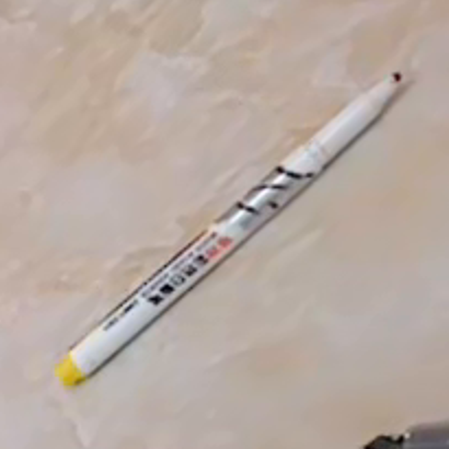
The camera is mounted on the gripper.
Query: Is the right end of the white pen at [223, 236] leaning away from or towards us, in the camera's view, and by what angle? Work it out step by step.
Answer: Ends: right [406, 75]; left [59, 380]
Axis, left to right (right, down, forward): (0.77, -0.63, -0.08)
Result: 5° towards
